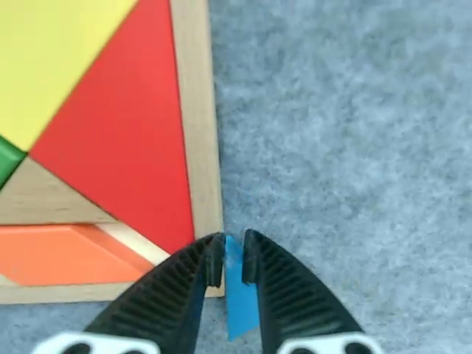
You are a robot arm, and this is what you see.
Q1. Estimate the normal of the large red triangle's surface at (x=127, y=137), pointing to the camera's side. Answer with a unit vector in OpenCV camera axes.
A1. x=-0.01, y=0.45, z=-0.89

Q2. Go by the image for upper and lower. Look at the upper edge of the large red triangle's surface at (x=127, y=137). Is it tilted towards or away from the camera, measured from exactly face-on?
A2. towards

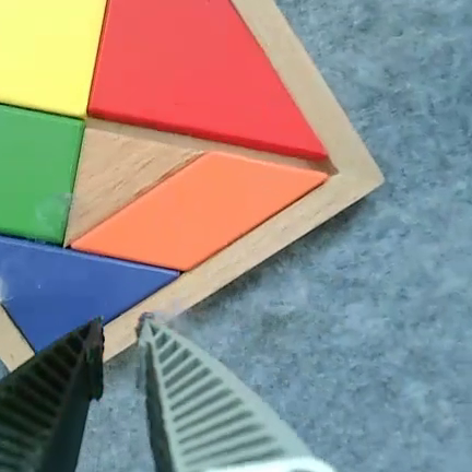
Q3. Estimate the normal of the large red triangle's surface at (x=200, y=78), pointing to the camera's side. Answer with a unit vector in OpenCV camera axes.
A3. x=0.22, y=0.02, z=-0.97

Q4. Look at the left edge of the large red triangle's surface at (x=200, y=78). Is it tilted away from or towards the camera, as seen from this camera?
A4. towards

